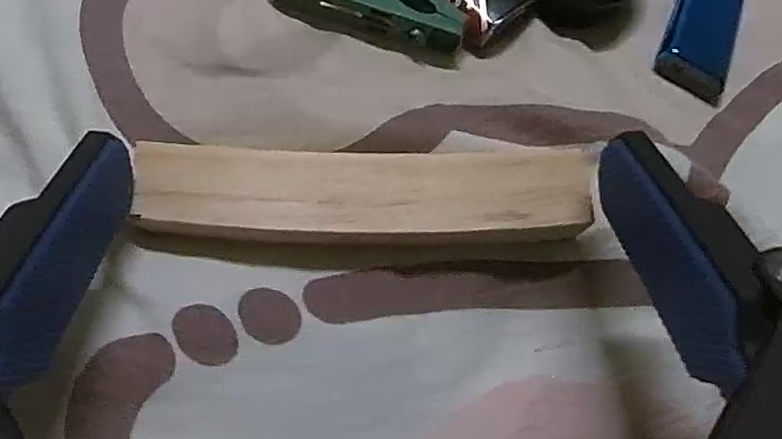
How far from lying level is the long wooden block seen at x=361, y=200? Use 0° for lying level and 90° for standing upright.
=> 3 deg
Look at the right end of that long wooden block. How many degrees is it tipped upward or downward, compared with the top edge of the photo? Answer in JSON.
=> {"direction": "down", "degrees": 1}
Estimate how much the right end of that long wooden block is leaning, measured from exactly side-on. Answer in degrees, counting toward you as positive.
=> -4
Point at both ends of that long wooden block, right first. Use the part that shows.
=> x=592, y=191 and x=131, y=186
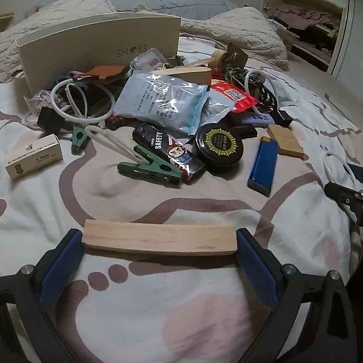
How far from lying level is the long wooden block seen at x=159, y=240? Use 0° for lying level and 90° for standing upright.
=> 3 deg
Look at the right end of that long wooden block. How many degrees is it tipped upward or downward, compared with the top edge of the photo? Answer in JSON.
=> {"direction": "down", "degrees": 3}
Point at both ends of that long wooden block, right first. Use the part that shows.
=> x=237, y=240 and x=82, y=232
